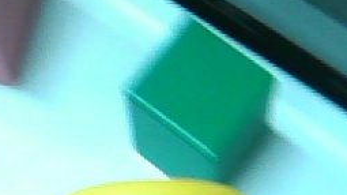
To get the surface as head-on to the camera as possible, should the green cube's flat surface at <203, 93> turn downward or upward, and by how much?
Turn it 29 deg downward.

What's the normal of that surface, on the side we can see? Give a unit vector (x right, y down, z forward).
[-0.02, -0.49, -0.87]

